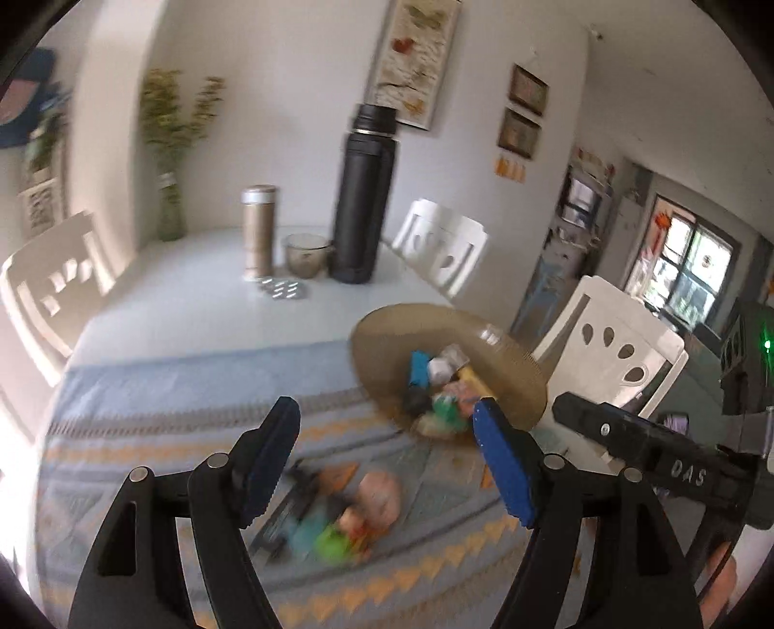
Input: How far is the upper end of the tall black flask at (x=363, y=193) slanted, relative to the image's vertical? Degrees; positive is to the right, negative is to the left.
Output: 9
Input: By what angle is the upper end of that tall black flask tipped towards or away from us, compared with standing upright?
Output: Away by 2°.
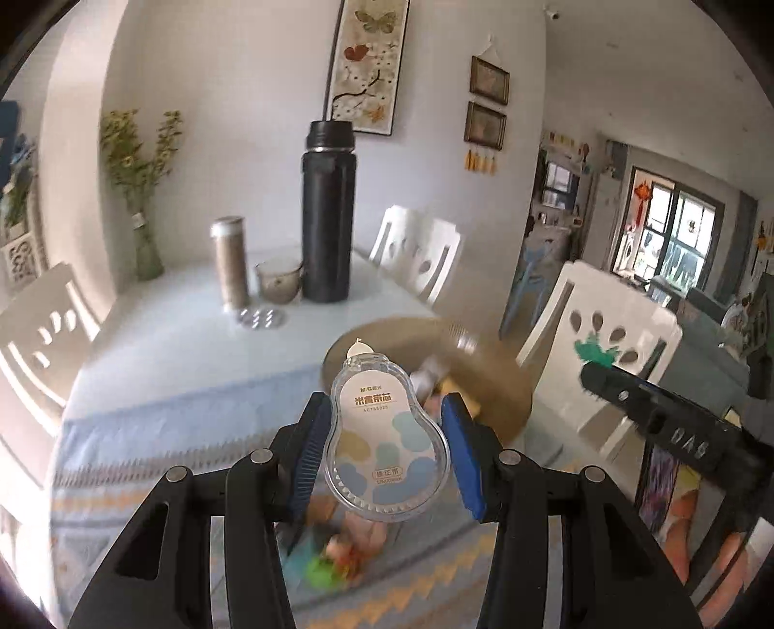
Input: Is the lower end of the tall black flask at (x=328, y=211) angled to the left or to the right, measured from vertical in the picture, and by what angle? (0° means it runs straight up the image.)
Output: Left by 1°.
